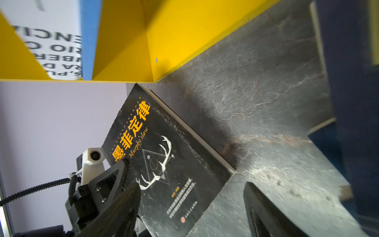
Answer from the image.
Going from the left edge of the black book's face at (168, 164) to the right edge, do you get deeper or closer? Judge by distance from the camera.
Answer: Closer.
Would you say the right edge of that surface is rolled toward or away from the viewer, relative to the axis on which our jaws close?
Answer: Toward.
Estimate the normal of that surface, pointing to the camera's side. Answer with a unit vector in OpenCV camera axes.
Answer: [-0.49, -0.04, -0.87]
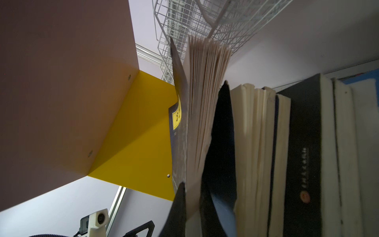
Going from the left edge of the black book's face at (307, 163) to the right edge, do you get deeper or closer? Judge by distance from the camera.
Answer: Closer.
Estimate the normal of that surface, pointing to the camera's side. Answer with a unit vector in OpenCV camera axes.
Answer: [-0.93, -0.32, -0.19]
